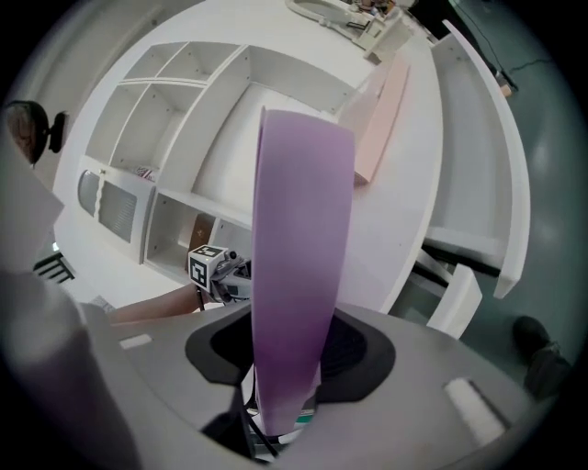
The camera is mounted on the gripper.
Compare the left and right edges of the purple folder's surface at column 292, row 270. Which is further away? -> right
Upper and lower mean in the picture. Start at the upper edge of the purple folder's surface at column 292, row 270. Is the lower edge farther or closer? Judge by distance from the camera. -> farther
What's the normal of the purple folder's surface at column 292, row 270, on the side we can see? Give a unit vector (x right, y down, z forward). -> (0.15, 0.12, -0.98)
